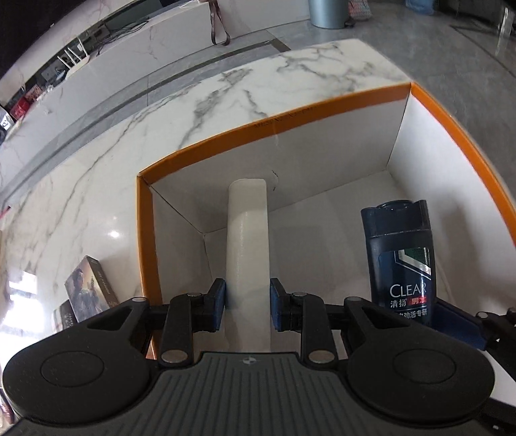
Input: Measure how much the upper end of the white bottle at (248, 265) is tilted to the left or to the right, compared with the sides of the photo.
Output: Left by 1°.
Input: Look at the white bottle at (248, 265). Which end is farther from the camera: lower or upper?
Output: Upper.
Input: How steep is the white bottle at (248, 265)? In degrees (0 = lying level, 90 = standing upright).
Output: 1°.
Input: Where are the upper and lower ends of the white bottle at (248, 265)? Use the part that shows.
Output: (247, 178) and (249, 351)
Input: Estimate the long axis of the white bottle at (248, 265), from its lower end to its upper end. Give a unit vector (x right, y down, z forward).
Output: (-0.03, -0.89, 0.46)
